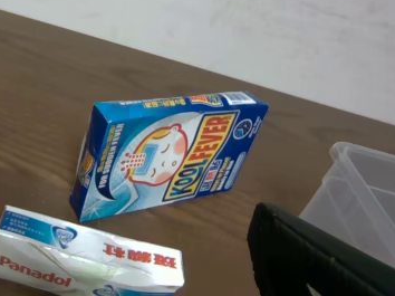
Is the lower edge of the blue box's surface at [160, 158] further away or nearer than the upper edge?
further away

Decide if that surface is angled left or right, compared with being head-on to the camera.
right

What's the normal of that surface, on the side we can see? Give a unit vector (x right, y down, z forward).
x=0.60, y=0.59, z=-0.55

